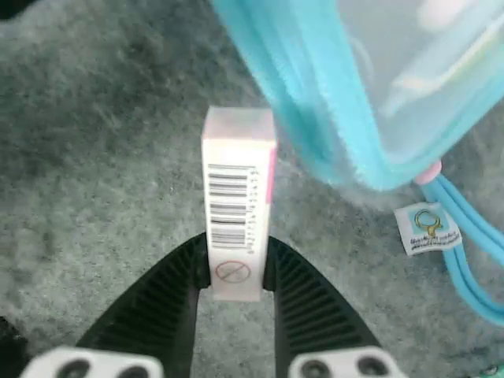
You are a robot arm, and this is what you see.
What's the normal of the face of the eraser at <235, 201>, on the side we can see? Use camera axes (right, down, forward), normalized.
[-0.04, 0.58, -0.82]
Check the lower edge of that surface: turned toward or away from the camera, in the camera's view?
away from the camera
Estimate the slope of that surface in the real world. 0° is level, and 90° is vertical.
21 degrees
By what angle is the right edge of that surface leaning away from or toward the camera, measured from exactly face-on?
5 degrees toward the camera
